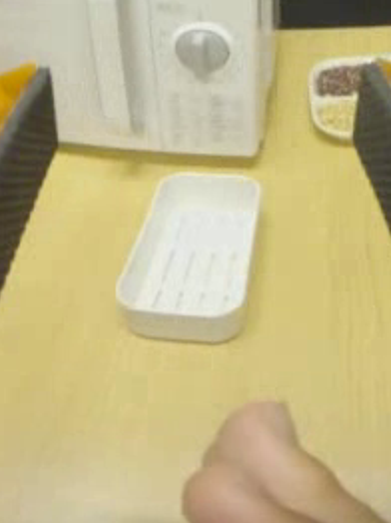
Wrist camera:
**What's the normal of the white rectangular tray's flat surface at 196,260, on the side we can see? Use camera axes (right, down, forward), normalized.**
x=-0.07, y=-0.62, z=-0.78

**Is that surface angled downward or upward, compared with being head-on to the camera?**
up

